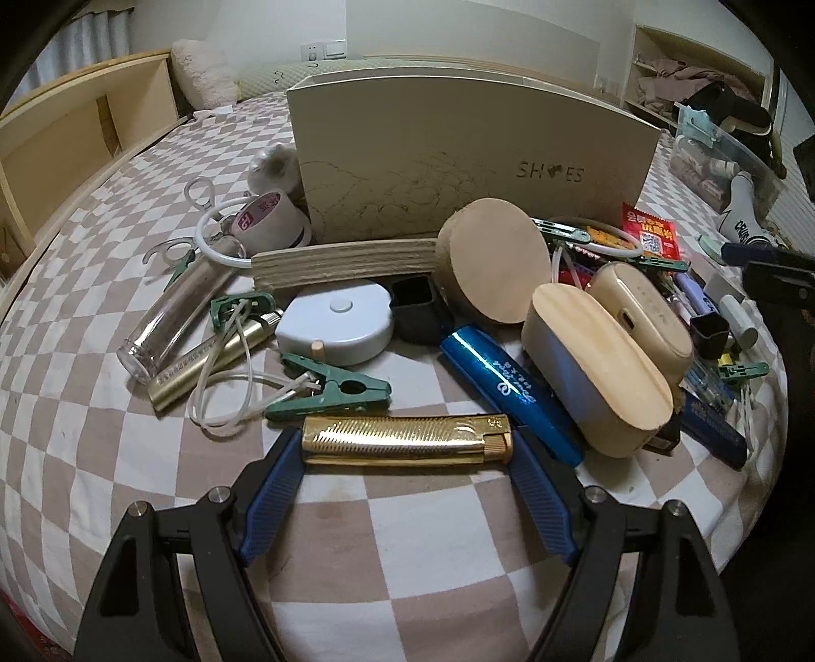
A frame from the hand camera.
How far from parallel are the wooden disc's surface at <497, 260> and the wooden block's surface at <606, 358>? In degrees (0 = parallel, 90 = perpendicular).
47°
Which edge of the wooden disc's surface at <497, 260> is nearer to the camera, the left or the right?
left
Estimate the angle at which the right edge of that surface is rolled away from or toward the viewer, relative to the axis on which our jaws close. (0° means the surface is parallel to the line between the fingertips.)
away by 18°
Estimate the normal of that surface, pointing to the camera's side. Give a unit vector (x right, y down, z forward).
[0.33, -0.04, -0.94]
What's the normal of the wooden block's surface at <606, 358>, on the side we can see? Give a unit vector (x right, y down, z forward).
[-0.04, -0.71, -0.70]
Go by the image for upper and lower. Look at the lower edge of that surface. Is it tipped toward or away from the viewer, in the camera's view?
toward
